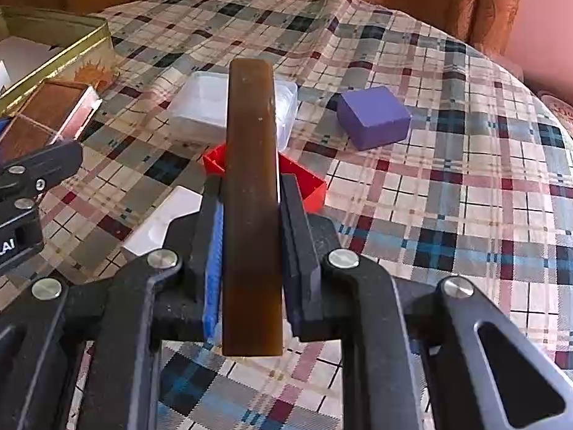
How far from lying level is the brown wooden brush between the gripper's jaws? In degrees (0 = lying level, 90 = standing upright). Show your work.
Ends: upper (253, 58); lower (248, 356)
Axis, lower to upper (right, down, forward): (-0.02, -0.96, 0.28)
Up: (-0.05, -0.61, -0.79)
Result: 22°.

